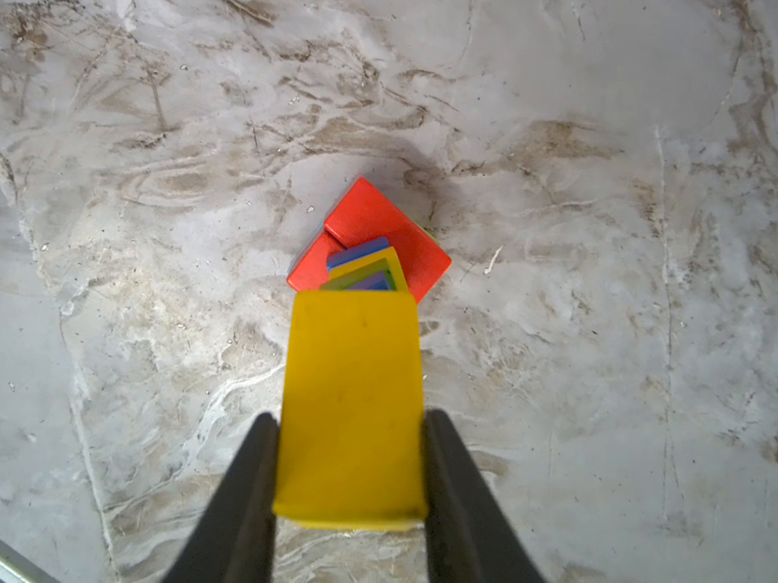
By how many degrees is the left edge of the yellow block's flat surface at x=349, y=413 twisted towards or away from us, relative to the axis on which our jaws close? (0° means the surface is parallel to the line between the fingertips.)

1° away from us.

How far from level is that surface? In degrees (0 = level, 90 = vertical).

43°.

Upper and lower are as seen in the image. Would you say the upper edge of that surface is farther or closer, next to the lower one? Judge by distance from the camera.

Farther.

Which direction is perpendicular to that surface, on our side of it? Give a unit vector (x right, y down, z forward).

(0.07, -0.44, -0.90)

